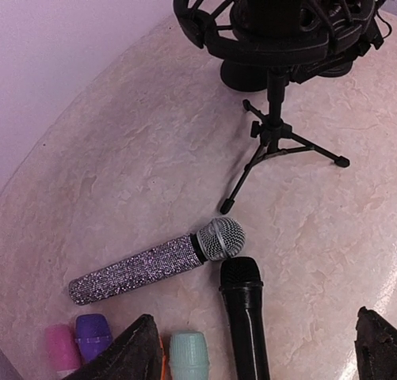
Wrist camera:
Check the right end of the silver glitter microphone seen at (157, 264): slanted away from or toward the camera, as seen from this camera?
Toward the camera.

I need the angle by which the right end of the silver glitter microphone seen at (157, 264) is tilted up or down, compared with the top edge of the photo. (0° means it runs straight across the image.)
21 deg up.

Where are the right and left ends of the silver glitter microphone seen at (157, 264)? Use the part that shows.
(243, 230) and (69, 295)

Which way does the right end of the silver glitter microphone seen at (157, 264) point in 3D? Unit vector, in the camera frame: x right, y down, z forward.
[0.92, -0.37, -0.10]

